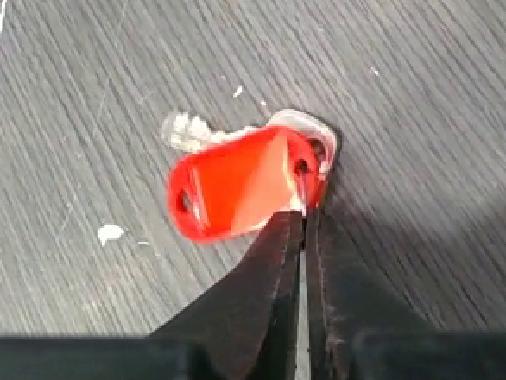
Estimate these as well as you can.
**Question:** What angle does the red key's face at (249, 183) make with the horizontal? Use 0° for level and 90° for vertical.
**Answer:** 3°

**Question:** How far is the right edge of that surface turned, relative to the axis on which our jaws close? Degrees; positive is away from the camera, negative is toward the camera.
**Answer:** -28

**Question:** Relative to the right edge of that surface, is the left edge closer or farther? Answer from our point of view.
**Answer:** farther

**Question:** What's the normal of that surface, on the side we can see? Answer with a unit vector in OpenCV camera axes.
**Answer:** x=-0.54, y=0.05, z=-0.84

